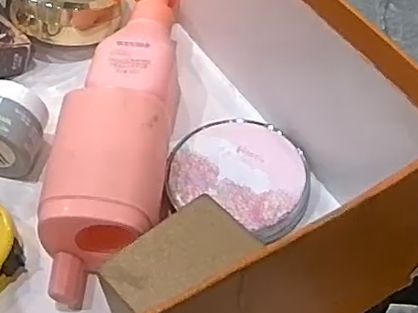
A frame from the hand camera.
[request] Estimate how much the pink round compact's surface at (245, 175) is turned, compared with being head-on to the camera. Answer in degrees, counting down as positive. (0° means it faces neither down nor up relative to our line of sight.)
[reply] -35
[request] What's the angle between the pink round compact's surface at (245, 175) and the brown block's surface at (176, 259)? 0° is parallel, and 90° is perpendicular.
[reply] 3 deg
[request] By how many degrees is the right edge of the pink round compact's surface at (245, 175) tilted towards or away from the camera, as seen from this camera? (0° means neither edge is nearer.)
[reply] 0 deg
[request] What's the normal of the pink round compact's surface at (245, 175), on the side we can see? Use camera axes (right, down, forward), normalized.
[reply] x=-0.04, y=-0.60, z=-0.80
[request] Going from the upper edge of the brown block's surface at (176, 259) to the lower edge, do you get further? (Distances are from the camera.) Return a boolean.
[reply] False
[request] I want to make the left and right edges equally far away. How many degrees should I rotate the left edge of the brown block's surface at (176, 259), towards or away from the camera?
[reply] Turn it 3 deg towards the camera
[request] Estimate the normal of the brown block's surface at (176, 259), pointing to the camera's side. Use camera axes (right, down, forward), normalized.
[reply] x=-0.01, y=-0.62, z=-0.78
